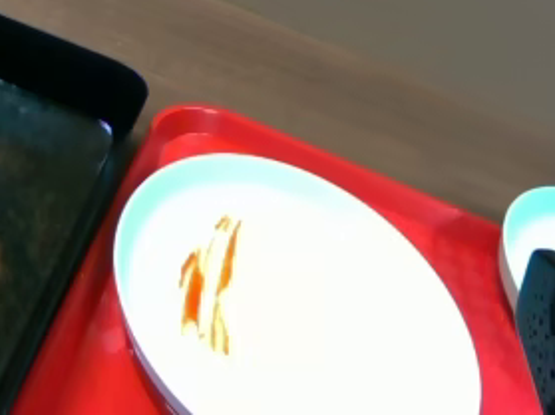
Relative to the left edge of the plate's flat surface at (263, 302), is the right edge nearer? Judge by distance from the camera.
no
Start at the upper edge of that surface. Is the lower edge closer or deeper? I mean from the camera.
closer
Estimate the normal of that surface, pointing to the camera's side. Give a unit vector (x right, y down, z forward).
[0.40, -0.67, -0.62]
